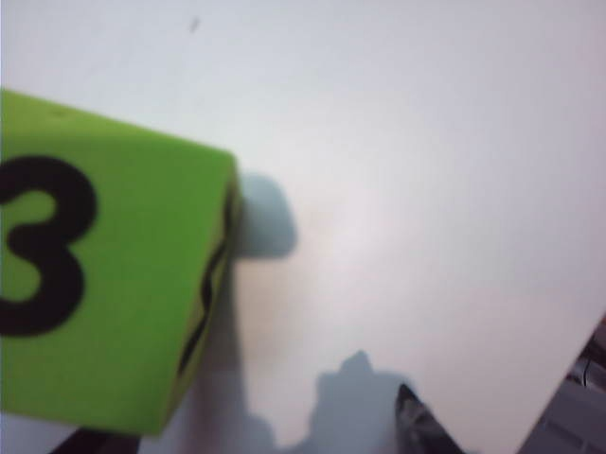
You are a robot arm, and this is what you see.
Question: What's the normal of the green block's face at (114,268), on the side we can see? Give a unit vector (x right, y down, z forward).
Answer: x=0.20, y=0.06, z=-0.98

